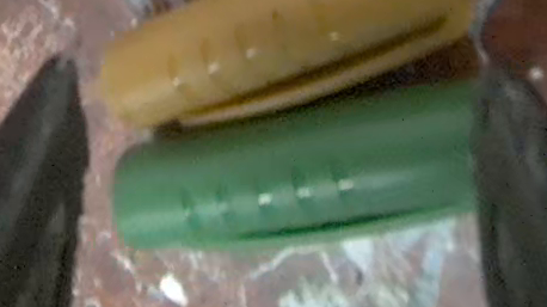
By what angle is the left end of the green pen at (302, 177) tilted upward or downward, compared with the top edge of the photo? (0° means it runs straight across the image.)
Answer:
10° down
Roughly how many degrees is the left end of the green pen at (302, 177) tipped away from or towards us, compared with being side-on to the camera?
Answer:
27° away
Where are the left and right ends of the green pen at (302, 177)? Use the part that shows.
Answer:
(113, 208) and (488, 145)
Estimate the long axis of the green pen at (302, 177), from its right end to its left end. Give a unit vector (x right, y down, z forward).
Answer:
x=-0.88, y=0.13, z=0.46
